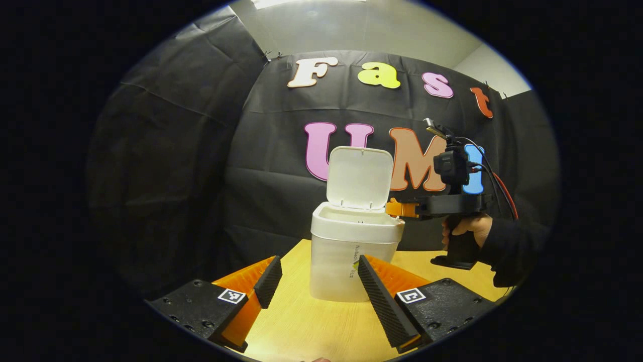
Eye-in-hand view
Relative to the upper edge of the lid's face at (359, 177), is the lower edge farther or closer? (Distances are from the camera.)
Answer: Farther.
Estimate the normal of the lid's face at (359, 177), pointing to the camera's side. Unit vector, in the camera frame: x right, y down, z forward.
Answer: [-0.15, 0.20, -0.97]
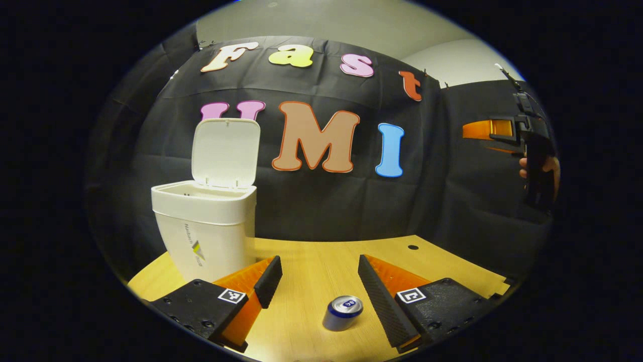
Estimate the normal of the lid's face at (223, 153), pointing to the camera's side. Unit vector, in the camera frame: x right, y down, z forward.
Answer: [0.26, 0.25, -0.93]
